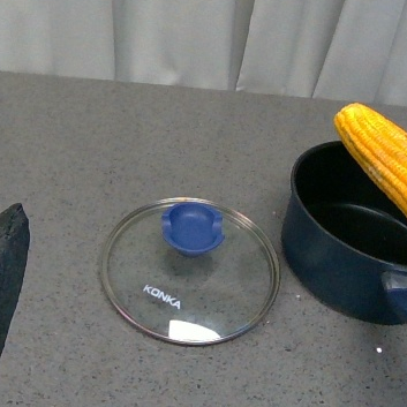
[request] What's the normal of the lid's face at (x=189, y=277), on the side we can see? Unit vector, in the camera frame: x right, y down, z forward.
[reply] (0.10, -0.74, -0.66)
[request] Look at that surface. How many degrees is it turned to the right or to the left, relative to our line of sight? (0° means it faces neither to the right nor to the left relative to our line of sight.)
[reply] 6 degrees right
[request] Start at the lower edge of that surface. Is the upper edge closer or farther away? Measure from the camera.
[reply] farther away
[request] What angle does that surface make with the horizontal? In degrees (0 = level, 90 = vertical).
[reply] 0 degrees
